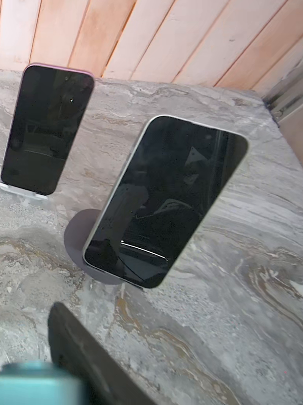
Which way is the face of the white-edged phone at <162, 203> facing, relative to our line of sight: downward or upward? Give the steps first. Normal (right, down, forward): [0.27, 0.35, -0.90]
Result: Downward
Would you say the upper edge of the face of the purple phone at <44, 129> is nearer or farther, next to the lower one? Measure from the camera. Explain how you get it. Normal (right, down, forward): [0.22, 0.61, -0.76]
Result: Nearer
